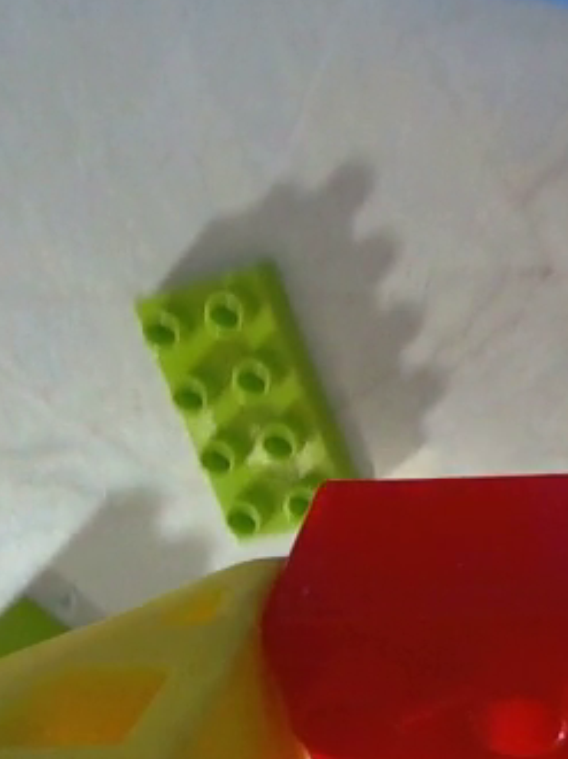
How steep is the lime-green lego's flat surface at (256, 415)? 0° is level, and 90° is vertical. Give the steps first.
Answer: Normal (right, down, forward): x=-0.32, y=0.33, z=-0.89
Up: x=-0.39, y=0.36, z=-0.85
Result: 5 degrees
